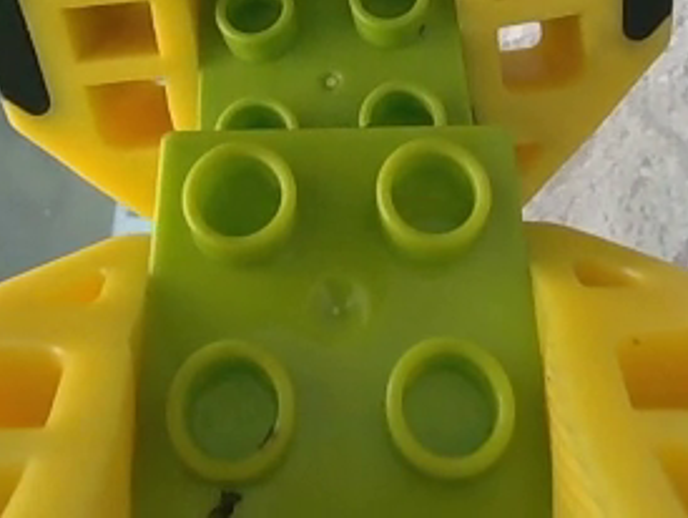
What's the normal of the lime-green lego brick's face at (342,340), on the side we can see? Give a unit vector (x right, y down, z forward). (-0.04, -0.31, -0.95)
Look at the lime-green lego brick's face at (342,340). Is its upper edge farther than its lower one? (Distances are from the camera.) Yes
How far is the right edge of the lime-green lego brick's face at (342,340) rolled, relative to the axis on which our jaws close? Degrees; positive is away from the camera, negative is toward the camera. -2
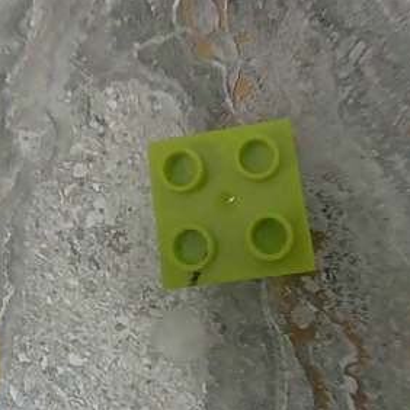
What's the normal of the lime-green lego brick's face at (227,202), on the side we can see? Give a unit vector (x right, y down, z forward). (-0.15, -0.04, -0.99)
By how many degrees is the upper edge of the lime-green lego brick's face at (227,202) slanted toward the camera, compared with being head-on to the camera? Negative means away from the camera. -2
